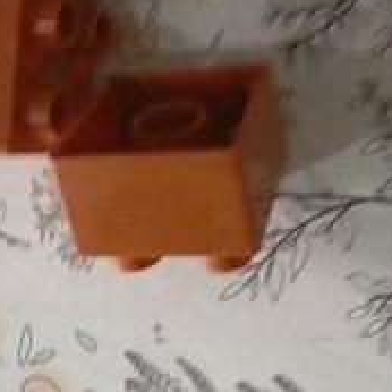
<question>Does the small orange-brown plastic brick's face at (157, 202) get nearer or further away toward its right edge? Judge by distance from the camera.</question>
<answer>Nearer.</answer>
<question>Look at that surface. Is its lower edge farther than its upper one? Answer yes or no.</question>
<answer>Yes.</answer>
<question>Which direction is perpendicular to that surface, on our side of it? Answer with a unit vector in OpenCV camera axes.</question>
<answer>[-0.22, 0.50, -0.84]</answer>
